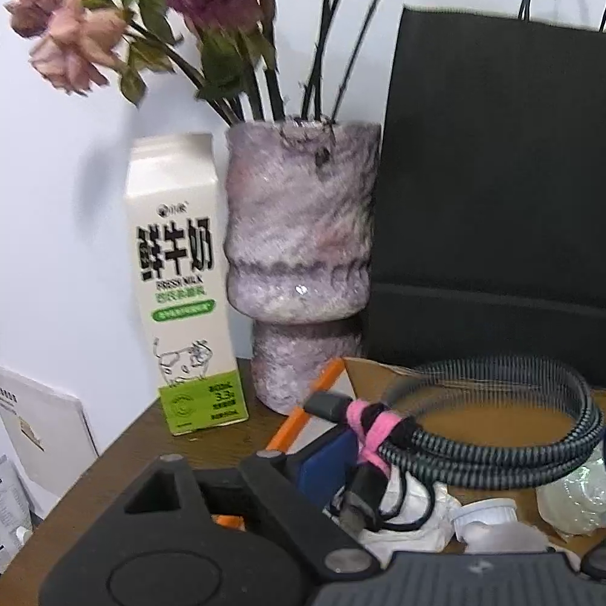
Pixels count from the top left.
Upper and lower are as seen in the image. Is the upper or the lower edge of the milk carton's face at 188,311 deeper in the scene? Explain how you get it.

Normal (right, down, forward): [0.27, 0.31, -0.91]
Result: lower

